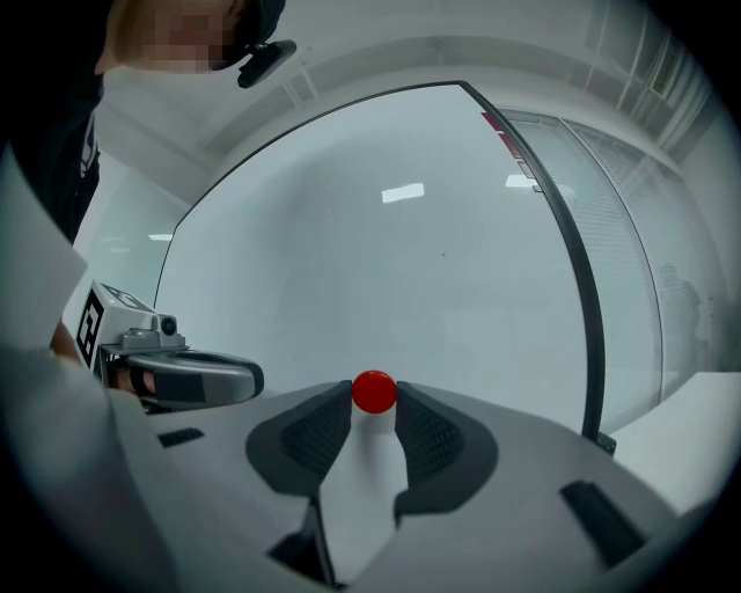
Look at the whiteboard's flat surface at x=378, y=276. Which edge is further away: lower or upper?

upper

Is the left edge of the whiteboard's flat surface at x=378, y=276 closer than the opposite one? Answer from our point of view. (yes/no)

no

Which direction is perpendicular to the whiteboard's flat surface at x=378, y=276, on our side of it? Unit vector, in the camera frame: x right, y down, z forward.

x=-0.33, y=-0.20, z=-0.92

